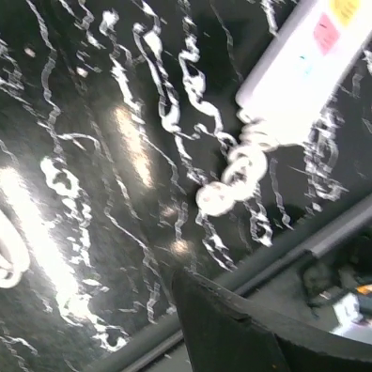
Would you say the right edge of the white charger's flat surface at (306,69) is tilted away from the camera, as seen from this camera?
Yes

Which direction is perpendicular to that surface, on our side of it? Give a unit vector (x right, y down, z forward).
x=0.56, y=0.02, z=-0.83

